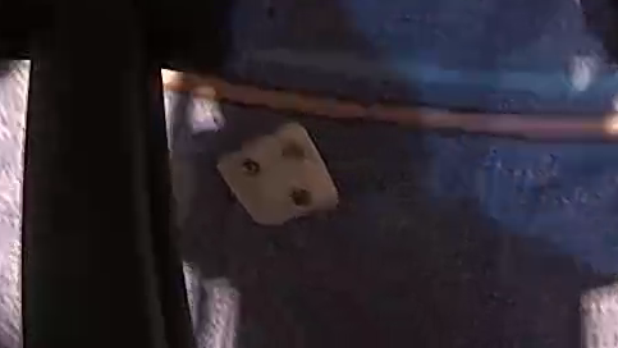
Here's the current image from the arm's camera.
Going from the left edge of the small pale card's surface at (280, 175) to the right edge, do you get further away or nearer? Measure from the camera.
Nearer
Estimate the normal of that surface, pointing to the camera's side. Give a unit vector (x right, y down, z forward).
[-0.15, 0.18, -0.97]
